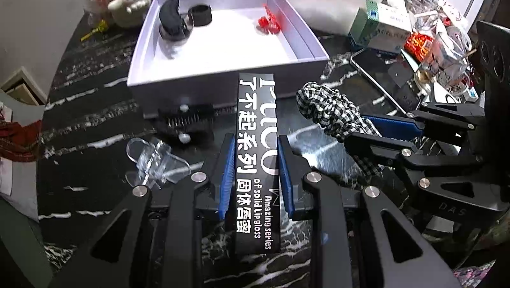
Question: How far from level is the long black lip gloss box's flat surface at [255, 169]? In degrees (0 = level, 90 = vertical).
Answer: 9 degrees.

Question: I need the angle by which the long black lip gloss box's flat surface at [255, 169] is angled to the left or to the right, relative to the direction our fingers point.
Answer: 7 degrees to the right.

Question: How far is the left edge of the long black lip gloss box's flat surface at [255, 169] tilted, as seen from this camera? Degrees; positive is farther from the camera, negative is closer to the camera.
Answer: -6

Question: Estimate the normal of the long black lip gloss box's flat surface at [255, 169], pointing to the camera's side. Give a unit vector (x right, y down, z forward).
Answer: x=0.10, y=-0.22, z=-0.97

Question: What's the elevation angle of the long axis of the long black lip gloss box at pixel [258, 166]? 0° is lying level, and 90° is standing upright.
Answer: 9 degrees.

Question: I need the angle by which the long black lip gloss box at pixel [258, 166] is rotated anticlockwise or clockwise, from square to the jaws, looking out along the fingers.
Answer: 1 degree anticlockwise.

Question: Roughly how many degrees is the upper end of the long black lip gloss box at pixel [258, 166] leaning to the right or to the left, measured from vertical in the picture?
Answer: 1 degree to the left.

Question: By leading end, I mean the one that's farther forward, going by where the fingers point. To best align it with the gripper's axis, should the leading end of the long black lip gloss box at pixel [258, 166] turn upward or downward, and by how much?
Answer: Turn it 46 degrees downward.

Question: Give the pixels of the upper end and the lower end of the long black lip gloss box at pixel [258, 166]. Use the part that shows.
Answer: [255, 72] and [260, 257]

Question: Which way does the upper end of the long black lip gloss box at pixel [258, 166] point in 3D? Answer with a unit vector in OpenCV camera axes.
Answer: x=-0.02, y=-0.98, z=0.22

